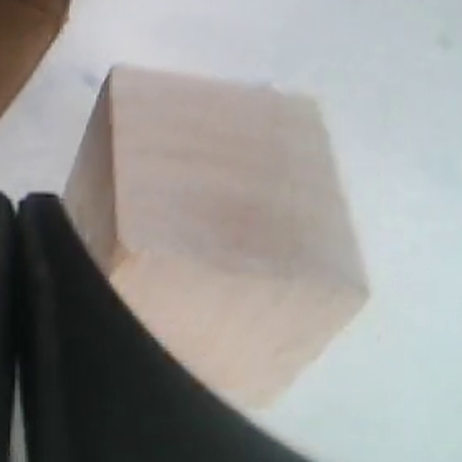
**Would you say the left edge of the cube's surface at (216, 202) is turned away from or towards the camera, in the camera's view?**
towards

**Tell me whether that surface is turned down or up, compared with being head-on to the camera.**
up

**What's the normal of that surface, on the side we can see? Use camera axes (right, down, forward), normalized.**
x=0.36, y=-0.54, z=-0.76

